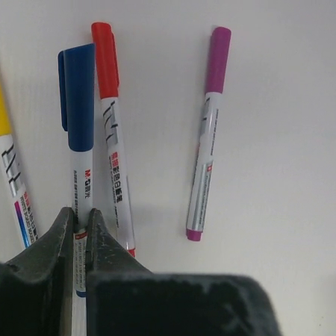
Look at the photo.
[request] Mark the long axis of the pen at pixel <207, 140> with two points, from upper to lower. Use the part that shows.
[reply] <222, 27> and <192, 240>
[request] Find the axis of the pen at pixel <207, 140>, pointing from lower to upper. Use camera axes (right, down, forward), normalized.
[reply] x=0.12, y=-0.99, z=-0.01
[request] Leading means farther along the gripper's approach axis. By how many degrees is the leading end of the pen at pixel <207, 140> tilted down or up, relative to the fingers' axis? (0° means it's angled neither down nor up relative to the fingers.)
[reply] up by 45 degrees
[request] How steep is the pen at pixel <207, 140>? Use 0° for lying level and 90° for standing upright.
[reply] 2 degrees
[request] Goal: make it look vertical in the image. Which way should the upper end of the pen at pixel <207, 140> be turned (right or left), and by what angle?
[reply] turn it left by 8 degrees
